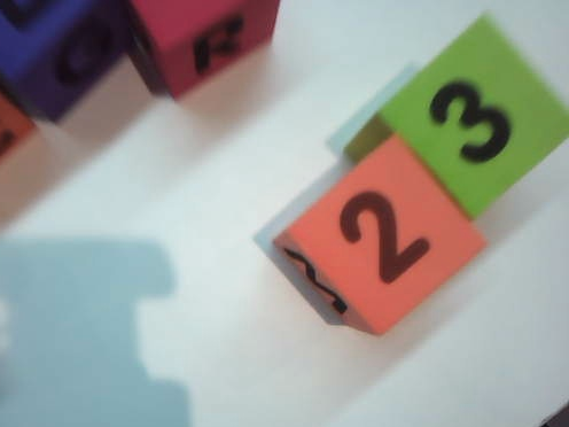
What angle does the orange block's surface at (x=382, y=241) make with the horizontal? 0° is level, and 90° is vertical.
1°
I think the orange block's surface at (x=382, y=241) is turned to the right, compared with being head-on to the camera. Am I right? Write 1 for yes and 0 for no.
1
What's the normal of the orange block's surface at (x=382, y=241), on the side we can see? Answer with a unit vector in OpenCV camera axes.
[0.12, -0.07, -0.99]
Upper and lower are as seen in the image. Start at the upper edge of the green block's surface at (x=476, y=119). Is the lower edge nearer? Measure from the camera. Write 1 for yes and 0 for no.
1
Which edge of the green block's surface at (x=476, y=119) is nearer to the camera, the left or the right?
left
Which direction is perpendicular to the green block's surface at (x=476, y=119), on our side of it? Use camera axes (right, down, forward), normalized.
[0.13, -0.09, -0.99]
